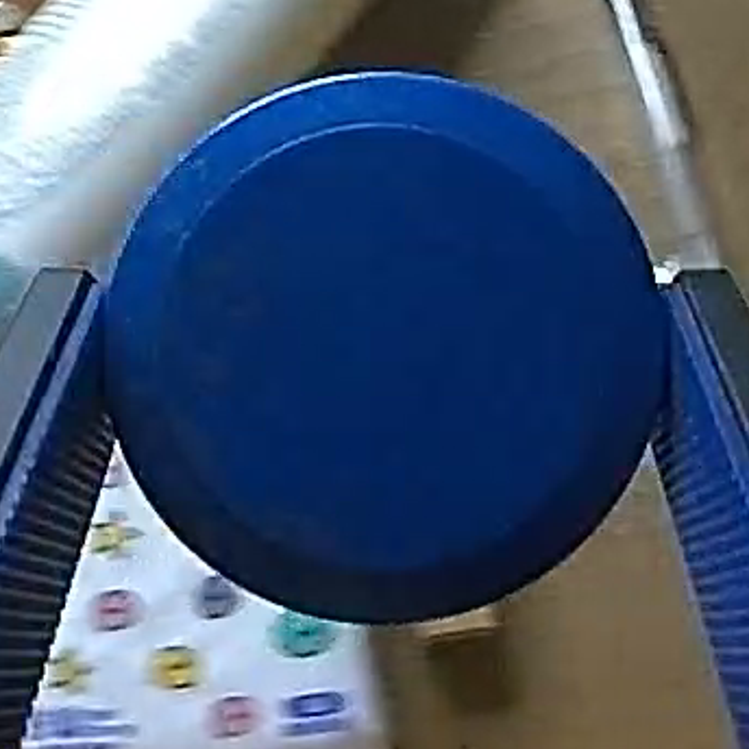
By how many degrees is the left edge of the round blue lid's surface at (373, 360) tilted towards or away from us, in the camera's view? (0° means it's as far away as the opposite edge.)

1° away from us

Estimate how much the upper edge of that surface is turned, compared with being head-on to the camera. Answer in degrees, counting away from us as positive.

2

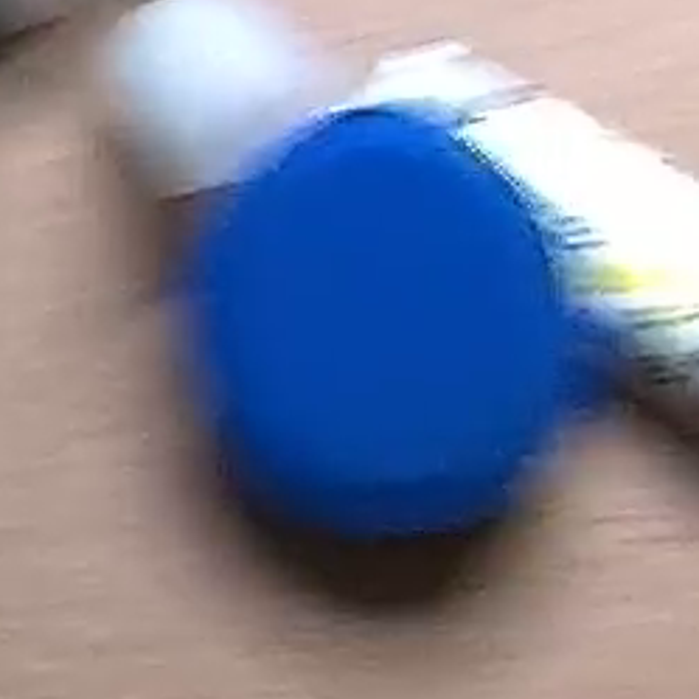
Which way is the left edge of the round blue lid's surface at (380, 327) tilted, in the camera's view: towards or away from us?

away from us

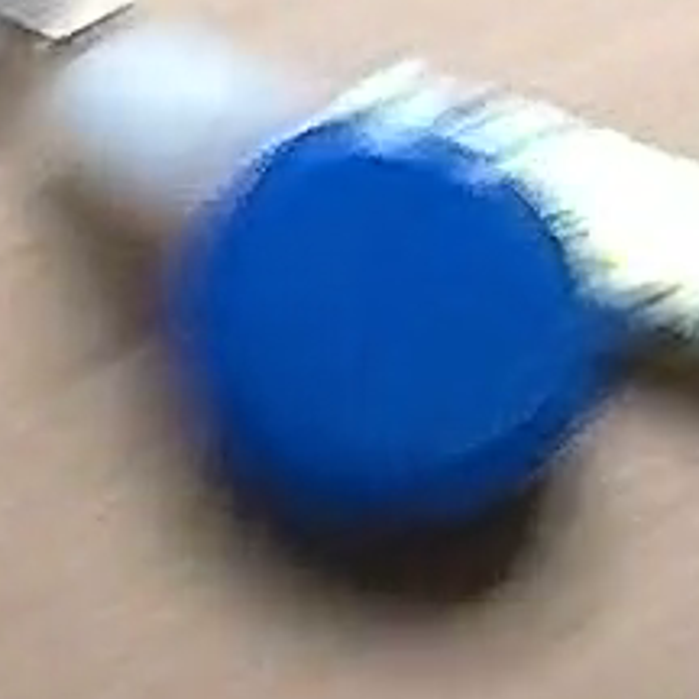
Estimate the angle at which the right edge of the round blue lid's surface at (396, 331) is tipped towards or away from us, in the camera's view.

1° towards us

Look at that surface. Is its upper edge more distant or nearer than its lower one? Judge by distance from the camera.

more distant

